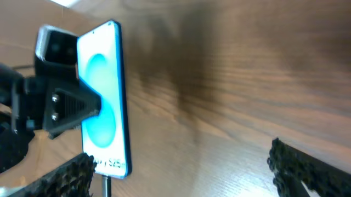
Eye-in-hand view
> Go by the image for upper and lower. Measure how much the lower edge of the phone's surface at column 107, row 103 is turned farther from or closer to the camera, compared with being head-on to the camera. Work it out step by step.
Normal (right, down, forward): [-0.55, 0.01, -0.84]
Result: 2 degrees farther.
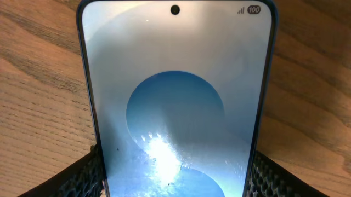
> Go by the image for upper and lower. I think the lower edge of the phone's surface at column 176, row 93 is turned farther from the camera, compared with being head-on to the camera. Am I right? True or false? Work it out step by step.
Normal (right, down, forward): [-0.04, 0.33, -0.94]
Result: True.
